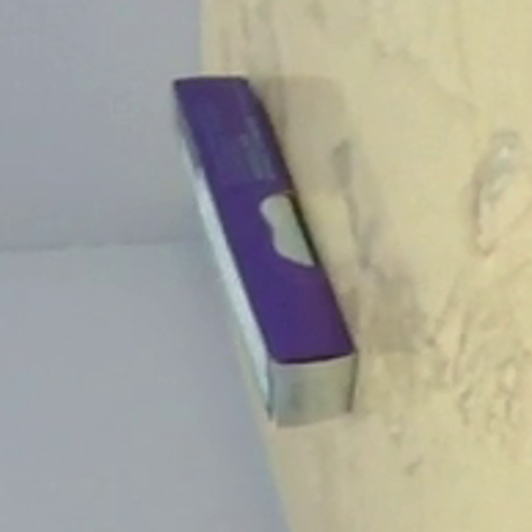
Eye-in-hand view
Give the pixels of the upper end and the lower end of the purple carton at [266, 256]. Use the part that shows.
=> [205, 74] and [320, 419]
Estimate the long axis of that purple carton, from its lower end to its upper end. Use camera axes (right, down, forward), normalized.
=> [-0.21, -0.72, 0.66]
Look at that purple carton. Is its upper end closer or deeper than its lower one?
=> deeper
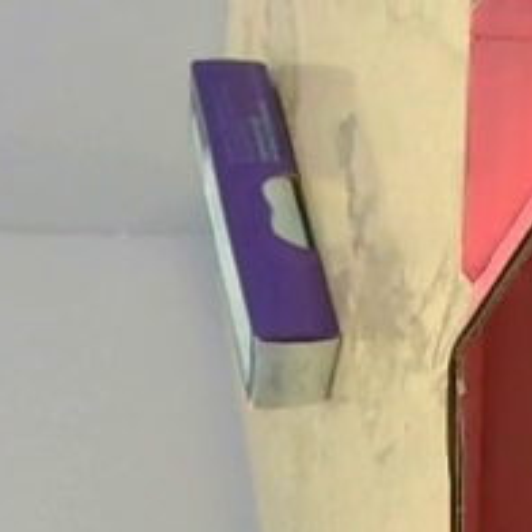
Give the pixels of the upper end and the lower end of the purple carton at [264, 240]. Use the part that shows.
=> [228, 57] and [297, 404]
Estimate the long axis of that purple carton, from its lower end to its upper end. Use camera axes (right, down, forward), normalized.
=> [-0.13, -0.73, 0.67]
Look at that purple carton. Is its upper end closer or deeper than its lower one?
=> deeper
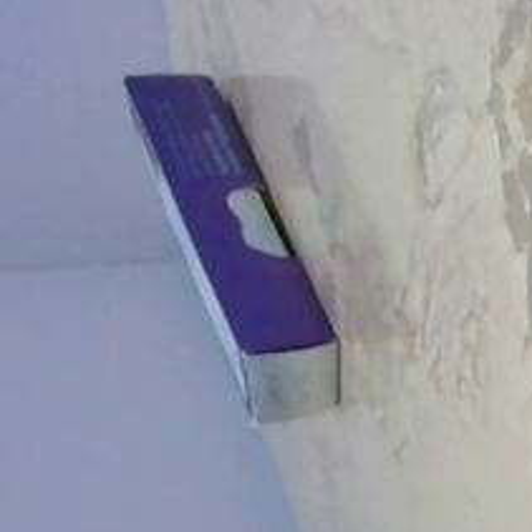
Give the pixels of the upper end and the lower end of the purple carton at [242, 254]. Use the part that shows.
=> [166, 72] and [307, 412]
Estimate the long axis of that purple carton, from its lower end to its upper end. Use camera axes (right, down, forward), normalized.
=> [-0.23, -0.69, 0.68]
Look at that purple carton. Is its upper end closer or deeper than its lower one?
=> deeper
